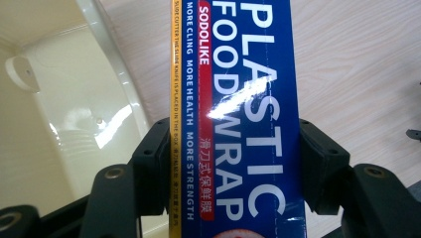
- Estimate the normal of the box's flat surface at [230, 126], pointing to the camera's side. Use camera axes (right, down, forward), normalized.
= x=0.07, y=-0.16, z=-0.98
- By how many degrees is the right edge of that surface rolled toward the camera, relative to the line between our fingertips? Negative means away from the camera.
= -4
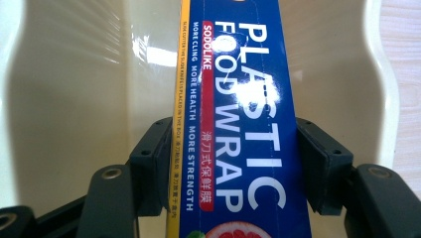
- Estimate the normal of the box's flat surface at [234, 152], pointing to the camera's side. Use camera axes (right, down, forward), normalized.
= x=0.12, y=-0.35, z=-0.93
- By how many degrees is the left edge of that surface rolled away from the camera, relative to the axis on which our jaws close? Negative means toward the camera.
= -7
